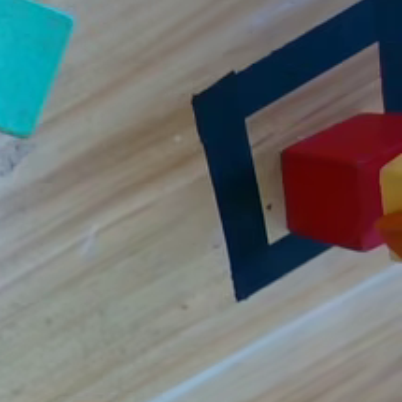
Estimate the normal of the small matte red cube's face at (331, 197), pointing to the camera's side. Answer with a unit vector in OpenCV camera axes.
(-0.78, 0.34, -0.53)

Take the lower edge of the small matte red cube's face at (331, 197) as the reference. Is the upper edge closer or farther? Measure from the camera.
Closer.

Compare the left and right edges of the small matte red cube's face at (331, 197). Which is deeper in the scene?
The left edge.

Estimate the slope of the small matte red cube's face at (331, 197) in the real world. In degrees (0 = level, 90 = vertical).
90°.

